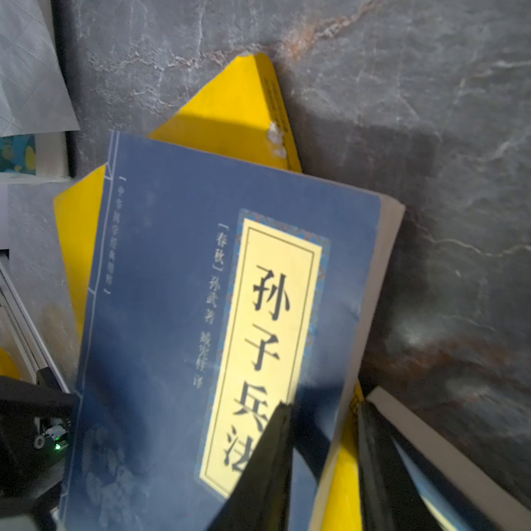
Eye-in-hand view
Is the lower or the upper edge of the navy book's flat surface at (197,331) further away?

The lower edge.

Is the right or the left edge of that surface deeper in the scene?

The left edge.

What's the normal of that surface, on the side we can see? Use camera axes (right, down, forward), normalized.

x=-0.62, y=0.08, z=-0.78

